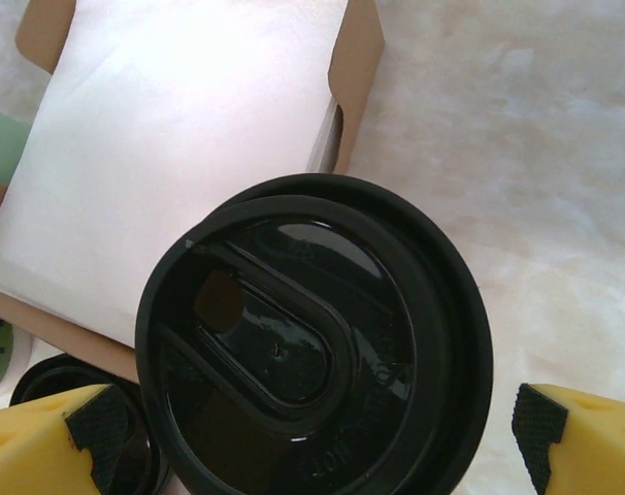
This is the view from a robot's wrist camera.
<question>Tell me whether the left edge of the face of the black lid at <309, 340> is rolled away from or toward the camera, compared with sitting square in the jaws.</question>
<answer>away</answer>
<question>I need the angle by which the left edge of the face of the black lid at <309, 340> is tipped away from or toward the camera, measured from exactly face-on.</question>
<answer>away by 21°</answer>
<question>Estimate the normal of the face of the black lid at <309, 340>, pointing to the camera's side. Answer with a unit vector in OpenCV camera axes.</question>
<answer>x=-0.35, y=-0.16, z=-0.92</answer>
